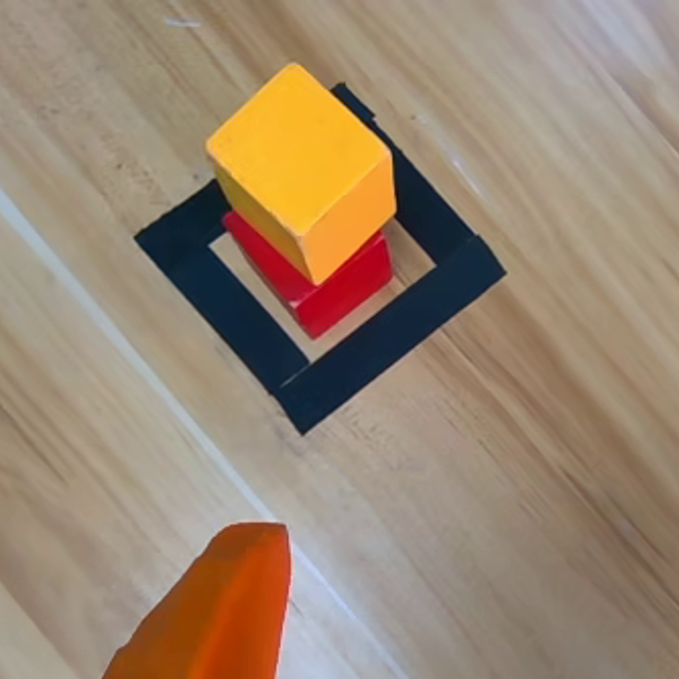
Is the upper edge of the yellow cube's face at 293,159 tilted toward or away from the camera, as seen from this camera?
Away.
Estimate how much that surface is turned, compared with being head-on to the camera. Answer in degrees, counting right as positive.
-11
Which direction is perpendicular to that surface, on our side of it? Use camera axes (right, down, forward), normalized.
[-0.13, -0.28, -0.95]
